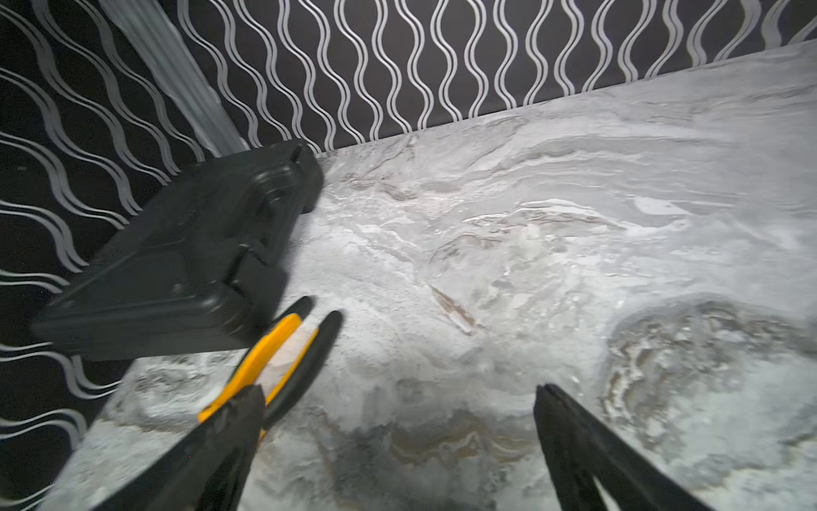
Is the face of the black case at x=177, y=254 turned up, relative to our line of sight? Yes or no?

Yes

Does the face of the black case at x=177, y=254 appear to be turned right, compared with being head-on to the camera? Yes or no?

No

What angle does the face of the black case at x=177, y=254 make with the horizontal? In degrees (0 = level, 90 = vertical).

1°

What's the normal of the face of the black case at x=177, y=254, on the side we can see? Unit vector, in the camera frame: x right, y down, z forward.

x=-0.21, y=-0.66, z=-0.73

